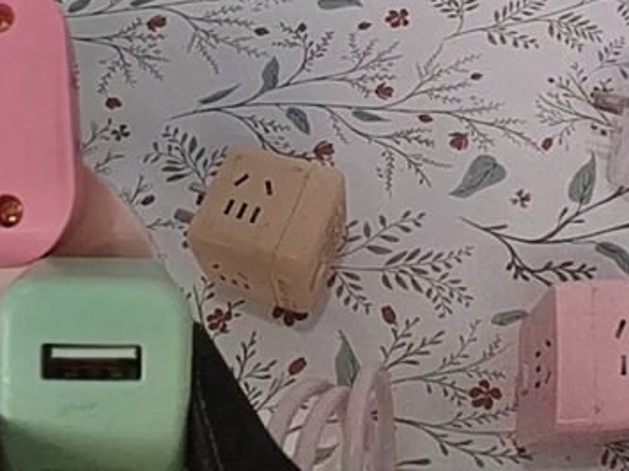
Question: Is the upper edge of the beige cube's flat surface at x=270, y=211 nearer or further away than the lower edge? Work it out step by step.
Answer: Normal (right, down, forward): (-0.06, -0.43, -0.90)
Result: Further away.

